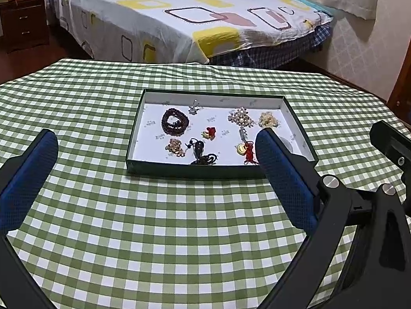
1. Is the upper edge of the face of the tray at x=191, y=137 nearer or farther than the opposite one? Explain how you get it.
Normal (right, down, forward): (0.14, -0.67, -0.73)
Result: Farther.
